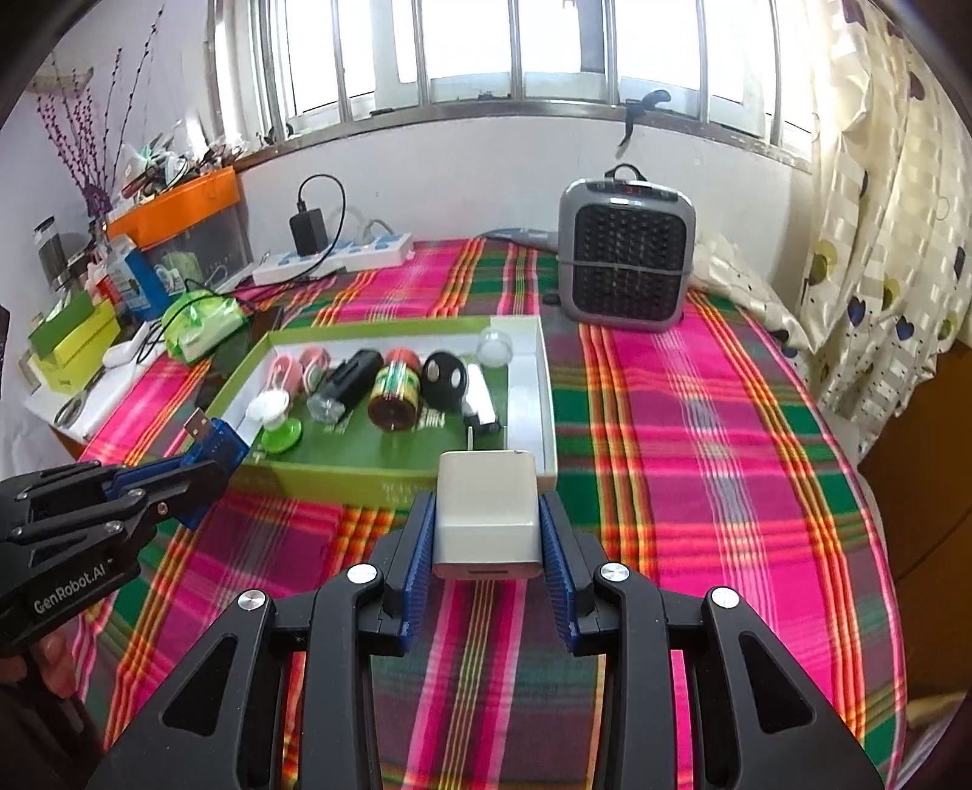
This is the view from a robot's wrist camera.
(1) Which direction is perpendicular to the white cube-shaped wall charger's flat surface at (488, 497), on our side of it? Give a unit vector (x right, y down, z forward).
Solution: (-0.01, -0.71, -0.70)
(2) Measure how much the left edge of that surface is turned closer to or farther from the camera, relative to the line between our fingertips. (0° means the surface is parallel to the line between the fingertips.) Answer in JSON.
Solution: {"direction": "farther", "degrees": 1}
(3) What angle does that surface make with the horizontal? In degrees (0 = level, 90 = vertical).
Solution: 4 deg.
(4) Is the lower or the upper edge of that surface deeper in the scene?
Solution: The upper edge.
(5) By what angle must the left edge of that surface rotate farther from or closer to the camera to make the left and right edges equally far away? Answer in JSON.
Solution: {"turn": "none", "degrees": 0}
